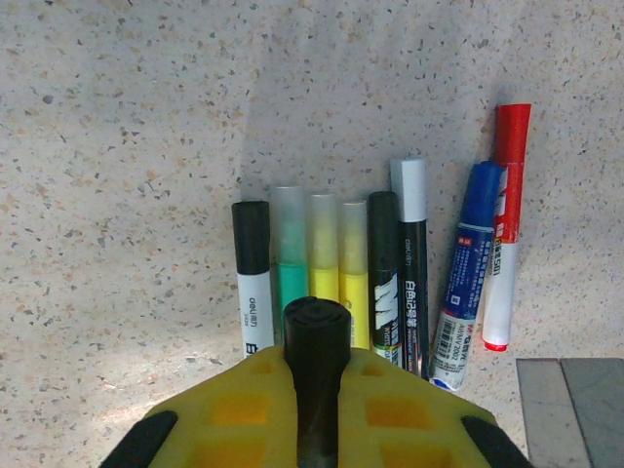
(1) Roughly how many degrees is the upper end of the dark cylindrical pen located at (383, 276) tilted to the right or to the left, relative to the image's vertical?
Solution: 1° left.
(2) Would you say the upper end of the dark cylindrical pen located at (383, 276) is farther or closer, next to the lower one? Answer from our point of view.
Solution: Closer.
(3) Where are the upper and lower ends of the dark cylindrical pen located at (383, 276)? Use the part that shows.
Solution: (382, 191) and (384, 365)
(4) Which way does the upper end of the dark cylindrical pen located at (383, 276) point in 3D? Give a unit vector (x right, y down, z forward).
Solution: (-0.05, -0.98, -0.19)
